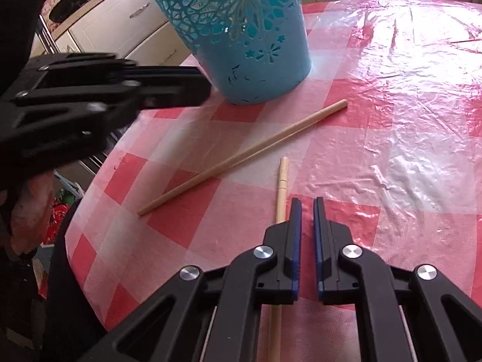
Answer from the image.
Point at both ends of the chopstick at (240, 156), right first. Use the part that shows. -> (347, 102) and (138, 214)
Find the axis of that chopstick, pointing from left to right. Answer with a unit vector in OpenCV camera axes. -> [0.87, -0.45, -0.22]
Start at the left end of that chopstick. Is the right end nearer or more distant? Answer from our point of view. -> nearer
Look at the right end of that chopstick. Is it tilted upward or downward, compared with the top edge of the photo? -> up
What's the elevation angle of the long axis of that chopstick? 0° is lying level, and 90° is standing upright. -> 0°
